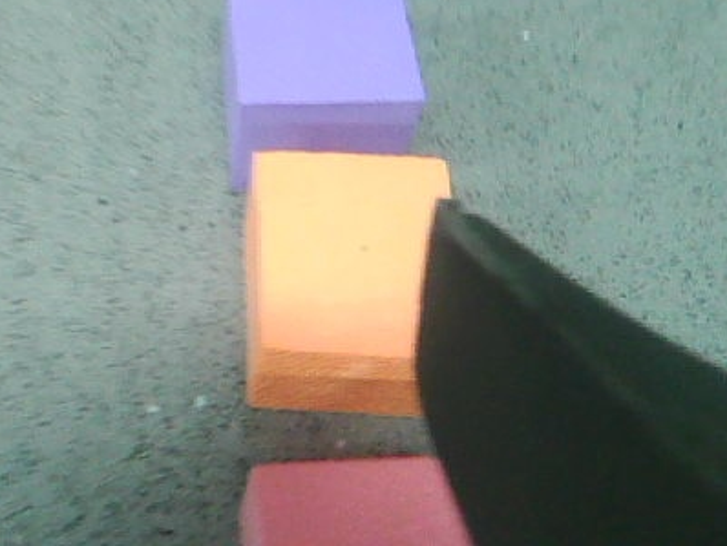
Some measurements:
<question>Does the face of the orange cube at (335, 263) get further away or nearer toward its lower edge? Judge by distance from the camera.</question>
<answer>nearer</answer>
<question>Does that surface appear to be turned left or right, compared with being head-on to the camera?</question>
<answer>right</answer>
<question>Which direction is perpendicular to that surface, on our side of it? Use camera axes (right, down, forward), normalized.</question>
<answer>x=0.17, y=-0.38, z=-0.91</answer>
